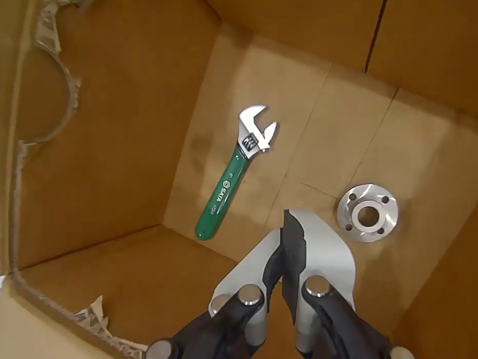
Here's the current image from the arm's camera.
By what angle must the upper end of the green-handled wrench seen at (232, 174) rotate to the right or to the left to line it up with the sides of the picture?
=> turn it left by 26 degrees
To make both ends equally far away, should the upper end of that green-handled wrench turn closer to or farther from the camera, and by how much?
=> turn it farther from the camera by 13 degrees
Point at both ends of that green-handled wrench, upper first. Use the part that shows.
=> (265, 106) and (201, 240)
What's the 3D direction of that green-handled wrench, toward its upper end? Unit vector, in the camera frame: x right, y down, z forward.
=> [0.44, -0.87, -0.22]
